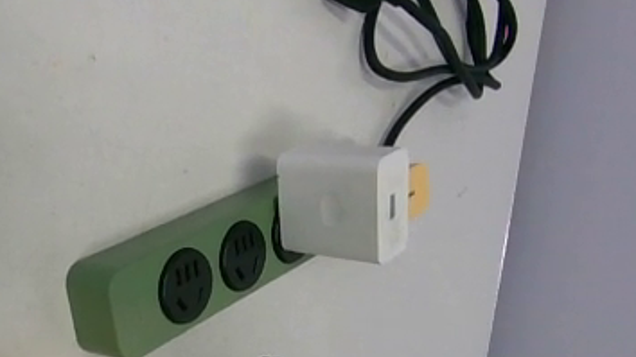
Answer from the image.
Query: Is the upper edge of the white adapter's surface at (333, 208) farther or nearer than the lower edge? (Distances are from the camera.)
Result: nearer
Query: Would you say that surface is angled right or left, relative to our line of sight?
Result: left
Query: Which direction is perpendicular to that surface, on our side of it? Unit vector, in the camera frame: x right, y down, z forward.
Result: (-0.53, 0.25, -0.81)
